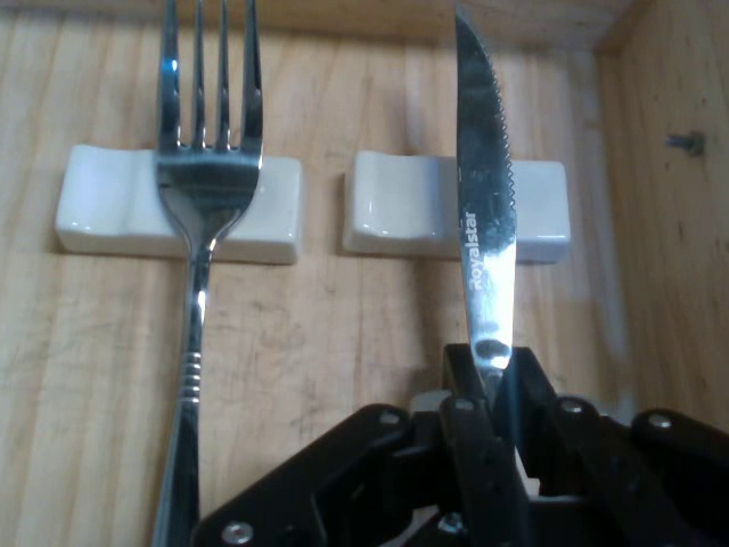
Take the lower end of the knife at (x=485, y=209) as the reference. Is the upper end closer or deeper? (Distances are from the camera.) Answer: deeper
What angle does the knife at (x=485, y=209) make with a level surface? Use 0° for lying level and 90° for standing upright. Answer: 3°
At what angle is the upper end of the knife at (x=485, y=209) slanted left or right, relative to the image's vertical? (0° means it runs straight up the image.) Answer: 3° left
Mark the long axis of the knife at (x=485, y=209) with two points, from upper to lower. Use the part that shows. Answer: (x=474, y=4) and (x=497, y=405)
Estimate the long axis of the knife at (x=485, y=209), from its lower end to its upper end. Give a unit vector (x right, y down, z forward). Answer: [0.00, -0.95, 0.31]
